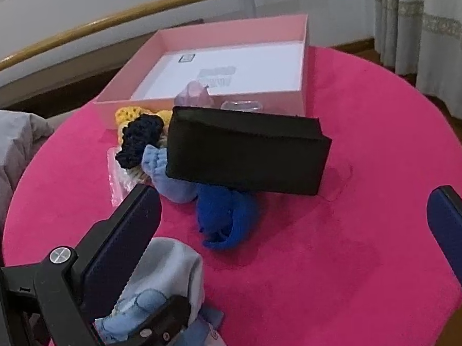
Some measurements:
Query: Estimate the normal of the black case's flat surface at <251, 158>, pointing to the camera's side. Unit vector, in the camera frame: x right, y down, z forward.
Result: x=0.10, y=0.45, z=-0.89
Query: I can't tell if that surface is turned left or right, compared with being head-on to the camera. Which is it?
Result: right
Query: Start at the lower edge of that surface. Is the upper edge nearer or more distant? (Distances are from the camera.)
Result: nearer
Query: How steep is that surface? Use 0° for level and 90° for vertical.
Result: 72 degrees
